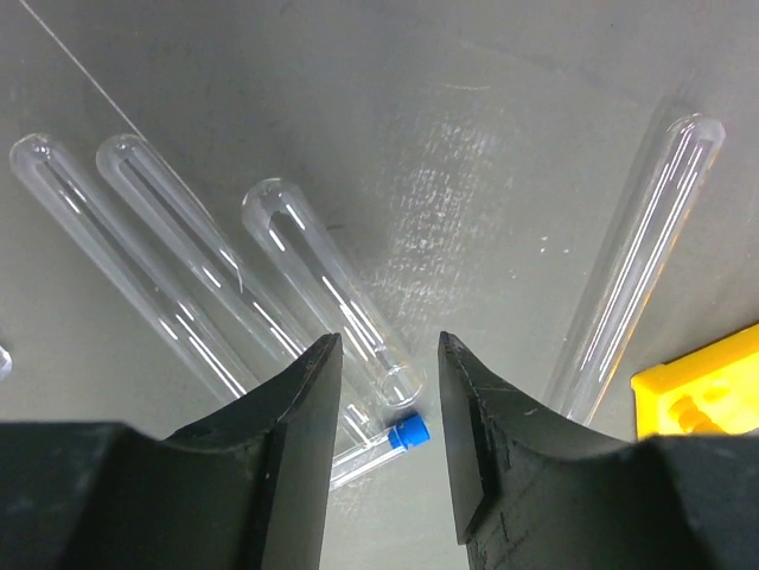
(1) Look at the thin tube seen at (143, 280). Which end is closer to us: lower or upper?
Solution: Upper.
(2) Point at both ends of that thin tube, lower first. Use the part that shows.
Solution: (244, 396) and (21, 139)
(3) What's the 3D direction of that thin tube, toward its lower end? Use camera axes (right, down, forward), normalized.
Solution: [0.37, 0.74, 0.56]
